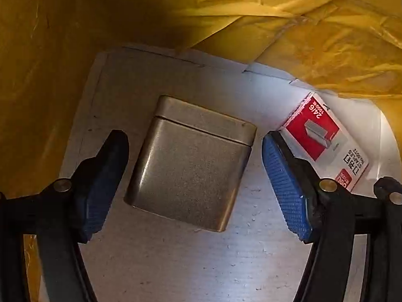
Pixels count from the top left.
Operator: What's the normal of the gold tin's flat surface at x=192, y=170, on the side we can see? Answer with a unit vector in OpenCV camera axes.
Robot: [0.12, 0.03, -0.99]
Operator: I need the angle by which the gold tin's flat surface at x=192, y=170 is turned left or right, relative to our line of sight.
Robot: right by 5 degrees
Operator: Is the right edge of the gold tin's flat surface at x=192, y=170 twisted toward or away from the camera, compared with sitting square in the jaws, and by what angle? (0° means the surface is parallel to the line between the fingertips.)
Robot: away from the camera by 5 degrees
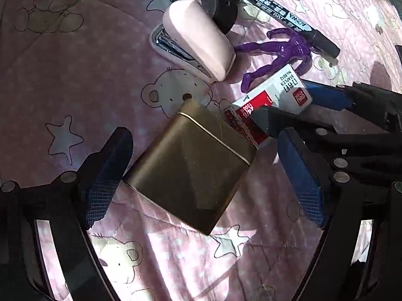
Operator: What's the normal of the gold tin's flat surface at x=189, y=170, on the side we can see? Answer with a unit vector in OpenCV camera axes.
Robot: [0.28, 0.02, -0.96]
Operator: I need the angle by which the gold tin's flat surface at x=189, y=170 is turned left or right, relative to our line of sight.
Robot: right by 14 degrees
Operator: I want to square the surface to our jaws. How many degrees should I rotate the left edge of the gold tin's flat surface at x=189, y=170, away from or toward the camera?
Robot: turn it away from the camera by 17 degrees
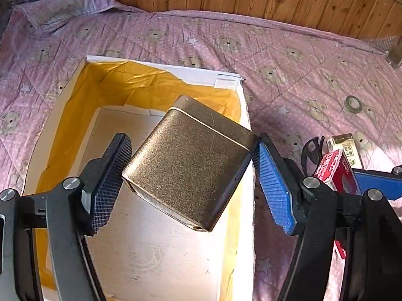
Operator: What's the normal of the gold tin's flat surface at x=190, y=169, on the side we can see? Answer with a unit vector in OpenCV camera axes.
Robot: [0.16, -0.29, -0.94]
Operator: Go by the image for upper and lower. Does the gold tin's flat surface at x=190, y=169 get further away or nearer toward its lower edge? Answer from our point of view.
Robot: nearer
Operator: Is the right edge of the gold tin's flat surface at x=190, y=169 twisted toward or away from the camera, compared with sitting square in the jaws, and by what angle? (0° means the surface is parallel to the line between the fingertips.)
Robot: away from the camera by 6 degrees
